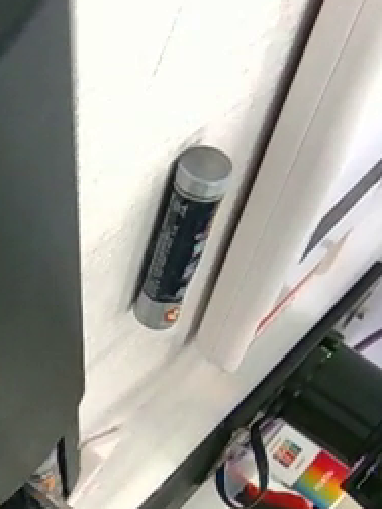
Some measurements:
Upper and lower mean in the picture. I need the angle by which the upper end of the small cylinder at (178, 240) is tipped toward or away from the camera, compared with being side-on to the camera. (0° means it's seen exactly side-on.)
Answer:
42 deg toward the camera
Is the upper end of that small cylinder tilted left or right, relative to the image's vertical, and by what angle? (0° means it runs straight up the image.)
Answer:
17 deg right
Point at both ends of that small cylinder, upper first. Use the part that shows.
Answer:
(207, 146) and (150, 328)
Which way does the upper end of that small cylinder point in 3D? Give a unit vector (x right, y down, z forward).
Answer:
x=0.22, y=-0.71, z=-0.67
